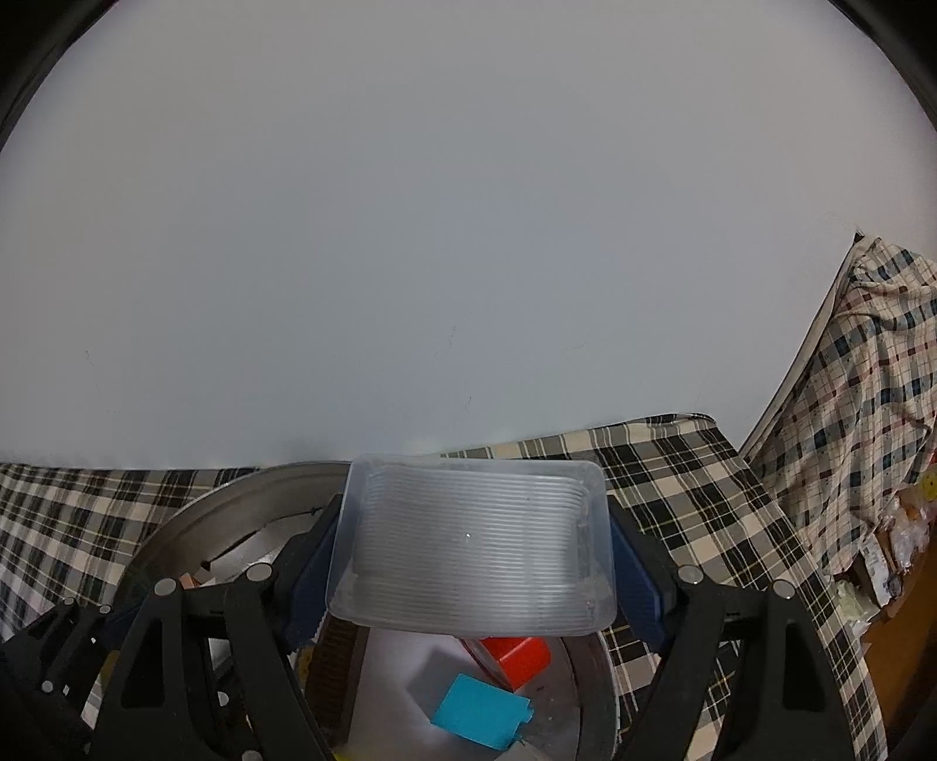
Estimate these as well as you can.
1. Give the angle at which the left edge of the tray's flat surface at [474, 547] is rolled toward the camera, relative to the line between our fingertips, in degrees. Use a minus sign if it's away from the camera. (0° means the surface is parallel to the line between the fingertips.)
1
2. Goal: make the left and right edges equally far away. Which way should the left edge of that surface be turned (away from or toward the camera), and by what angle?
turn it 1° away from the camera
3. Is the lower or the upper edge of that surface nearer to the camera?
the lower edge
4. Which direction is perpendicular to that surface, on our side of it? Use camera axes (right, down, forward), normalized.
(0.01, -0.71, -0.70)
